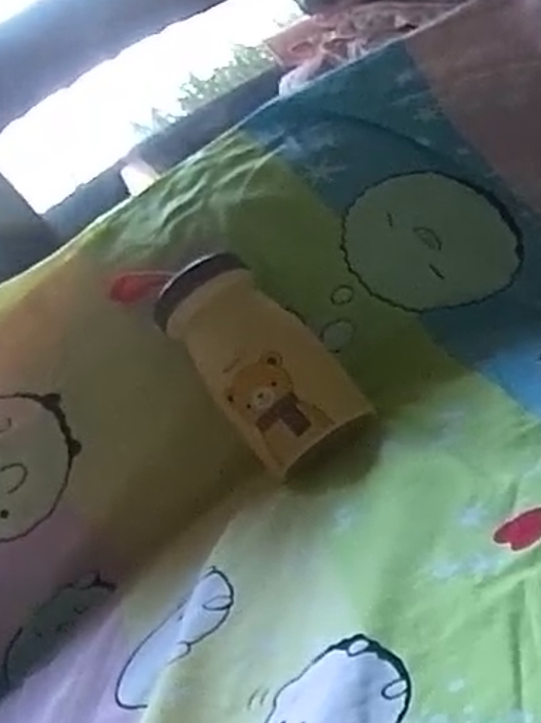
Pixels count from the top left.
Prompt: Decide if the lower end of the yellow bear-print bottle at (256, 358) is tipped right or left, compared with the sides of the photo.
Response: right

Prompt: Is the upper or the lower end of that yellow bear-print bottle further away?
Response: upper

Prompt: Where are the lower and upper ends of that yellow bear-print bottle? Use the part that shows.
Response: (330, 450) and (181, 269)

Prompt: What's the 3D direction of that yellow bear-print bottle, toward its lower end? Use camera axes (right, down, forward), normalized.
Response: (0.56, 0.72, -0.41)

